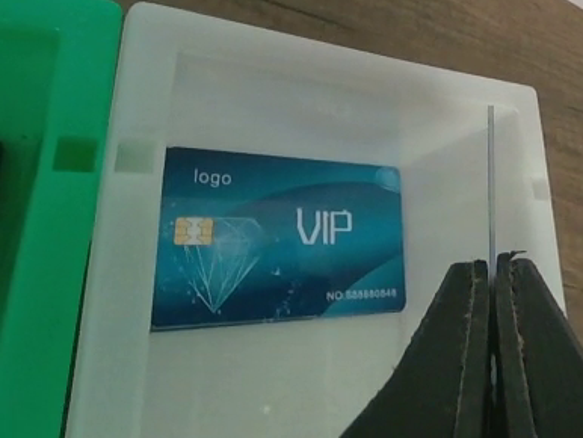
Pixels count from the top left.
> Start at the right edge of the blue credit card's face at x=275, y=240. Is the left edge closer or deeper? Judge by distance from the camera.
closer
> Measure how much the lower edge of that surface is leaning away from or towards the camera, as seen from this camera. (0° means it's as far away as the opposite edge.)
towards by 7 deg
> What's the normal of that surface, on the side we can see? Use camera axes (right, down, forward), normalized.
(0.36, -0.14, -0.92)
